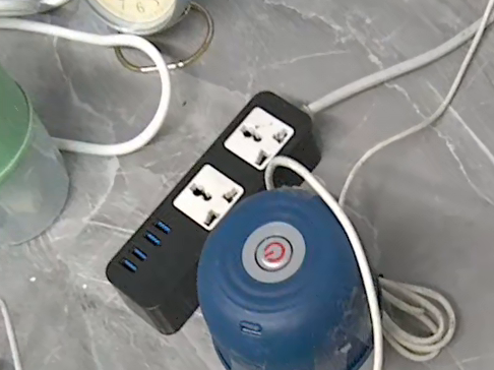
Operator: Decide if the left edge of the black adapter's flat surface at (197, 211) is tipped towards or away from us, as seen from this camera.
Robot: Away.
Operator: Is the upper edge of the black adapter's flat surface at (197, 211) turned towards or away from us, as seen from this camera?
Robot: Away.
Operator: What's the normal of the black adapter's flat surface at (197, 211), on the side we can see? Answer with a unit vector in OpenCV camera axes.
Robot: [-0.22, -0.61, -0.76]
